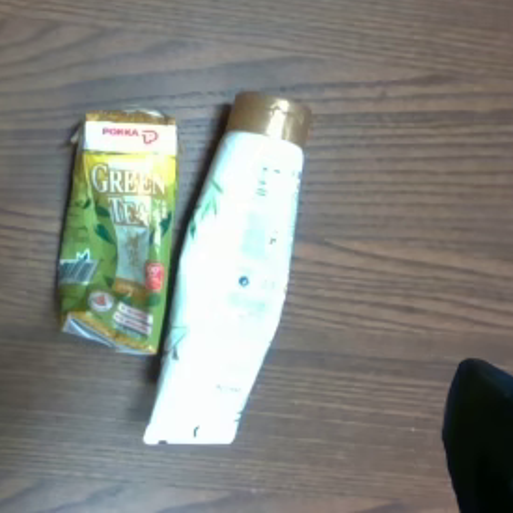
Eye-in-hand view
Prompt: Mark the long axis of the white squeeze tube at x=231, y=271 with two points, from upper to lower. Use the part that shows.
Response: x=274, y=96 and x=186, y=457

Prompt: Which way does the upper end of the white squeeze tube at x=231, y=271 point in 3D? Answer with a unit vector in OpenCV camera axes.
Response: [0.24, -0.97, 0.00]

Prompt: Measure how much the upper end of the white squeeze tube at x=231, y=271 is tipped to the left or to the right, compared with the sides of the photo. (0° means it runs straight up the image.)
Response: 14 degrees right

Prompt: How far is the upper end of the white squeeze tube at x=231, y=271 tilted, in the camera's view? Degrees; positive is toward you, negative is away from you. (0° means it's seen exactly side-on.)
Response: 2

